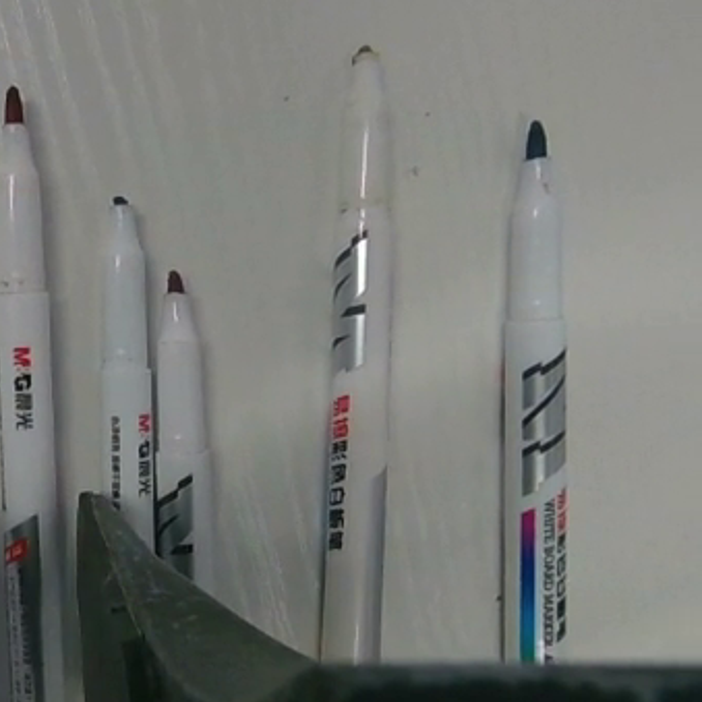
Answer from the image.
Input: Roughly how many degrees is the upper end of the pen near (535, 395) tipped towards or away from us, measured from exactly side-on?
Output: towards by 5 degrees
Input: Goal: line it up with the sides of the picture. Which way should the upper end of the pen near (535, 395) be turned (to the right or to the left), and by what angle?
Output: 0 degrees
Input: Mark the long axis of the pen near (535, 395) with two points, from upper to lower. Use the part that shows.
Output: (534, 122) and (534, 664)
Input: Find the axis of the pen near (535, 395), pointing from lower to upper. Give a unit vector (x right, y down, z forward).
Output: x=-0.03, y=-1.00, z=-0.02
